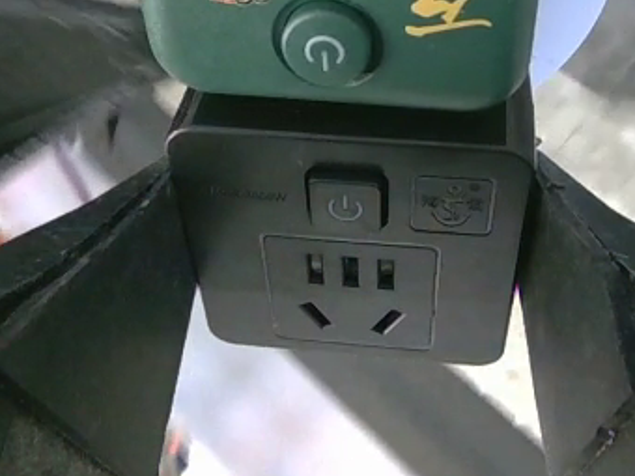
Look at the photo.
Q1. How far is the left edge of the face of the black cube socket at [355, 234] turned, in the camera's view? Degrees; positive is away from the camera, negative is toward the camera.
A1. 10

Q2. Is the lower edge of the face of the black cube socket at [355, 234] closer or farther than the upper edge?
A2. farther

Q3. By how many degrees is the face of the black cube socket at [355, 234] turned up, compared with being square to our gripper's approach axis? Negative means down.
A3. 19

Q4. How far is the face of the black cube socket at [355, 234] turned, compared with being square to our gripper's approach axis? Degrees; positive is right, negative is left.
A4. -5

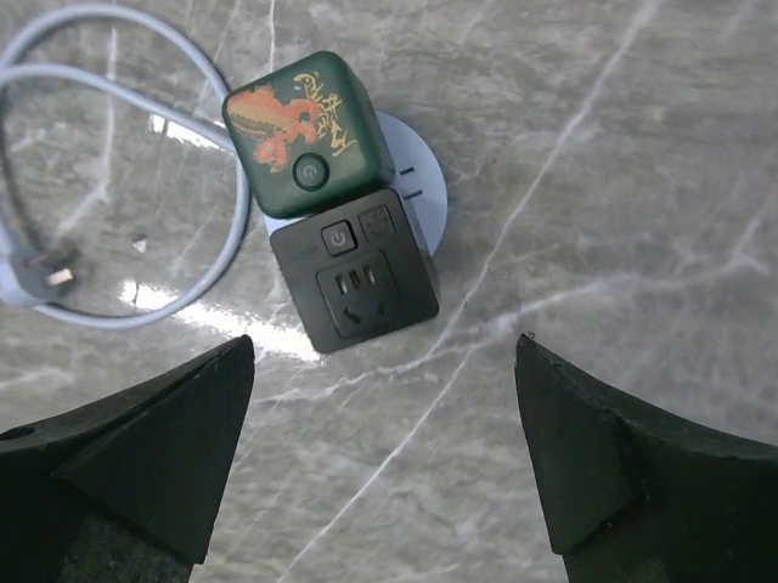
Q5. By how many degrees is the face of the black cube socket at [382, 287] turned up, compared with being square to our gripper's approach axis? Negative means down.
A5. 39

